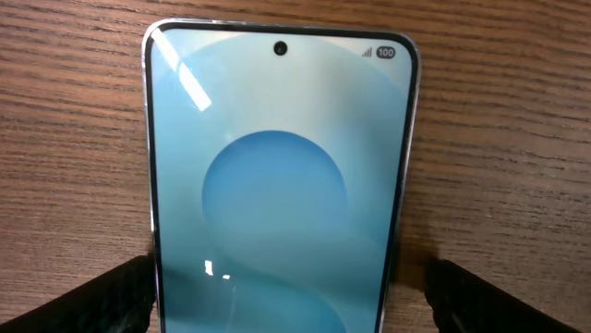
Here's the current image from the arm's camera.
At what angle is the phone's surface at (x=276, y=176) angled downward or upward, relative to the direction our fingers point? 11 degrees upward
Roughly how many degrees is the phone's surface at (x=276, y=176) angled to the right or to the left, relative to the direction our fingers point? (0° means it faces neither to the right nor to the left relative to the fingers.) 1 degree to the right
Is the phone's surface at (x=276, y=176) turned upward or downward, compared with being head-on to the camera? Downward
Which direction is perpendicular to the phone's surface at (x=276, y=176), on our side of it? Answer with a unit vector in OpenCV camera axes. [0.02, 0.25, -0.97]
